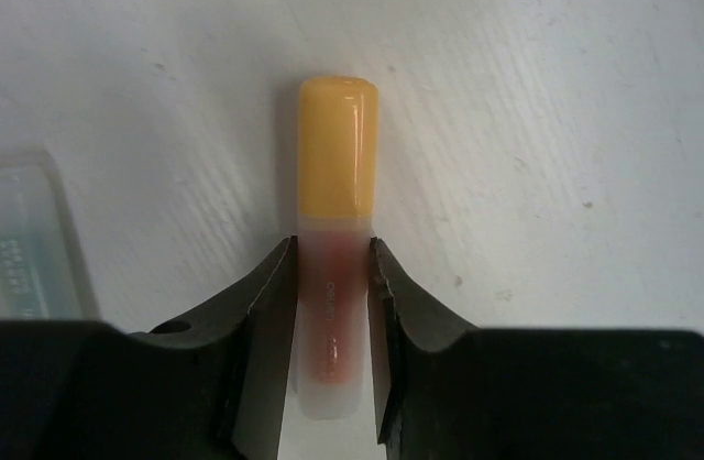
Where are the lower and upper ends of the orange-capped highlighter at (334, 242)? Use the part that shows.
(329, 418) and (339, 77)
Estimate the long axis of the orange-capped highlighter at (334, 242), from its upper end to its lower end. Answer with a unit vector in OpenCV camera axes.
(-0.04, 0.95, 0.31)
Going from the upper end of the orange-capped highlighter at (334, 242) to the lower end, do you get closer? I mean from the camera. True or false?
false
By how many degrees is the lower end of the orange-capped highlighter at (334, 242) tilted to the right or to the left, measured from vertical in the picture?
2 degrees to the left
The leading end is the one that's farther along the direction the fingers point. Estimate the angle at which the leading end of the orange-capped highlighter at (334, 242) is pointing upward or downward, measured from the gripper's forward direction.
53 degrees upward
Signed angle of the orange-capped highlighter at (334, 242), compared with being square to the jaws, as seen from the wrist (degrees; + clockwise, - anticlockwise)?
2
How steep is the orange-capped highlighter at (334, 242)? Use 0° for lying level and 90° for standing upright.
0 degrees
